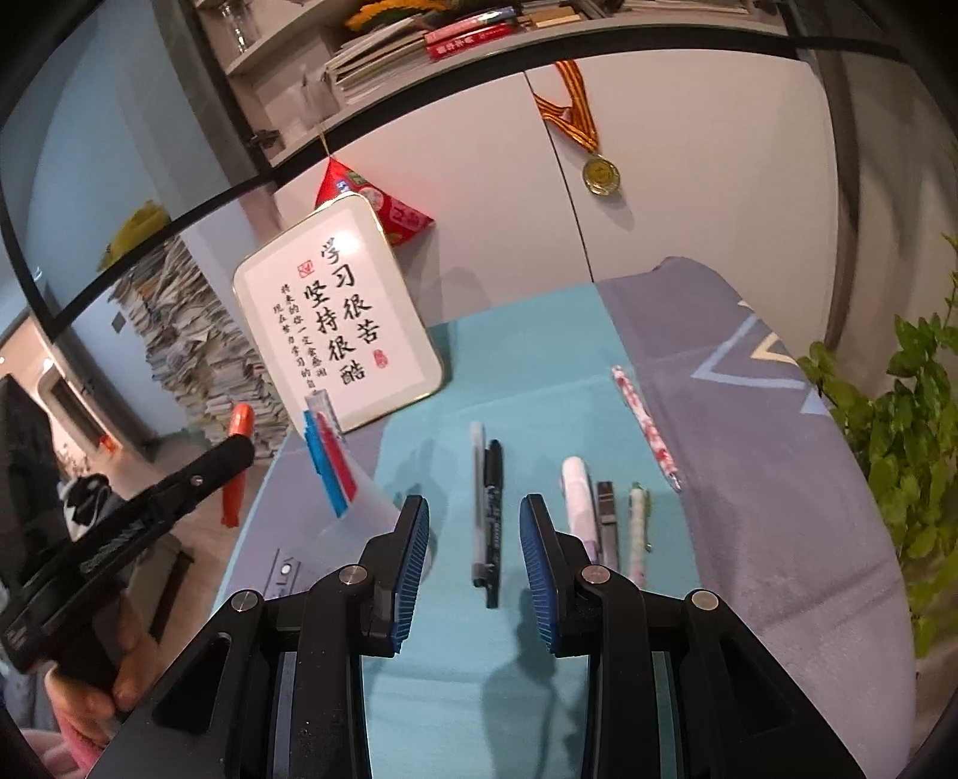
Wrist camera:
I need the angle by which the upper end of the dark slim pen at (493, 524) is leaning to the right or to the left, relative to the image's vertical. 0°
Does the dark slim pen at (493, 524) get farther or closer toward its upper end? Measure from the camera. Farther
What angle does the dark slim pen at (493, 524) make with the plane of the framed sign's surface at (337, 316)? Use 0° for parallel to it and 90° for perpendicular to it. 61°
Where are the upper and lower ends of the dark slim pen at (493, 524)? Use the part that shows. (493, 439) and (493, 607)
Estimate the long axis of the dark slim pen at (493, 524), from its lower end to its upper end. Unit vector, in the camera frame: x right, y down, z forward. (0.02, -0.66, 0.75)
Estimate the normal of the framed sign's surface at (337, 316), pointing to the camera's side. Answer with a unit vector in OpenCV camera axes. (0.01, 0.21, -0.98)
